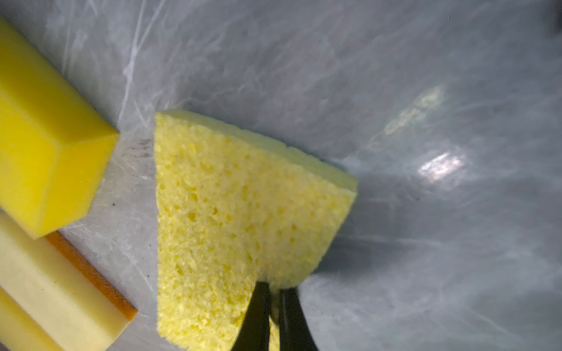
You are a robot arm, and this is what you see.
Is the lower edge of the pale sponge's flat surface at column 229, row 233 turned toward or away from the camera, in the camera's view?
Away from the camera.
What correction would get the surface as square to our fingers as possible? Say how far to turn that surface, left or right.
Turn it right by 16°.
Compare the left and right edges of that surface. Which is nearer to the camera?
The right edge.
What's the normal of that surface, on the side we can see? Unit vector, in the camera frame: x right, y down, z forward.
(-0.24, 0.31, -0.92)
